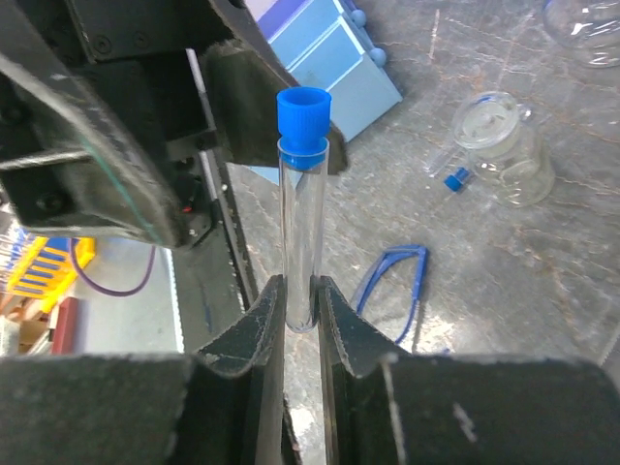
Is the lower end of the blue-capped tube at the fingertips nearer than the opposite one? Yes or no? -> no
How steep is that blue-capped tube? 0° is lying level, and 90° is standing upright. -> 43°
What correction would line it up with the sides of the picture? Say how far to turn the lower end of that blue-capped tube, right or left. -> turn it right by 1°
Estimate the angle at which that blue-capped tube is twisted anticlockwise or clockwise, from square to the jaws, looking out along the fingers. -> clockwise by 2°
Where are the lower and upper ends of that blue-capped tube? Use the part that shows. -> x=300, y=331 and x=305, y=87
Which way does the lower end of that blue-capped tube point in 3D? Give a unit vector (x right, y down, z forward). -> [-0.03, 0.76, 0.64]
